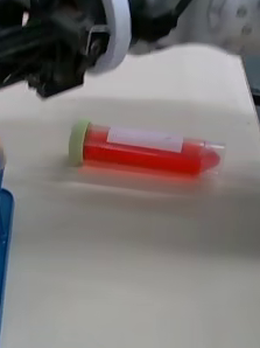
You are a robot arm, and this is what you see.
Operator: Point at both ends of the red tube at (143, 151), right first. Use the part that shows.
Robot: (220, 163) and (70, 140)
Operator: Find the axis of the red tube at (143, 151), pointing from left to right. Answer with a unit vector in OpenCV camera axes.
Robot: (0.98, 0.17, -0.11)
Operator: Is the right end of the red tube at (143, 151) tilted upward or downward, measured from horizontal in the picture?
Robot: Down
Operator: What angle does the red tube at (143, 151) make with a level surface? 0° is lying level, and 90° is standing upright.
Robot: 1 degree
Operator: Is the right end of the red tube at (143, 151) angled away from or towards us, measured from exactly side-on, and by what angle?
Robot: 5 degrees towards
